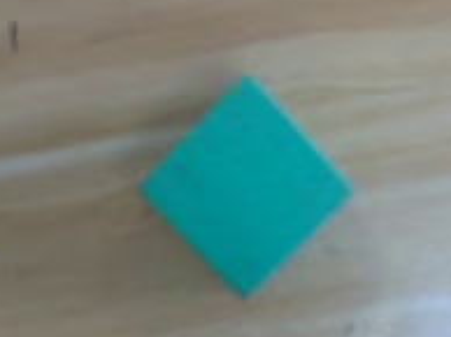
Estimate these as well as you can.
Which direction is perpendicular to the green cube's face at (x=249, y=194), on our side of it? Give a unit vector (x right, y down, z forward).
x=-0.06, y=-0.05, z=-1.00
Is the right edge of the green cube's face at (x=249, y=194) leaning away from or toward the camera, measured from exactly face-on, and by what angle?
toward the camera by 2 deg
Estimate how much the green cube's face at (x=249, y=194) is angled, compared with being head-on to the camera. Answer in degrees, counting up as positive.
1
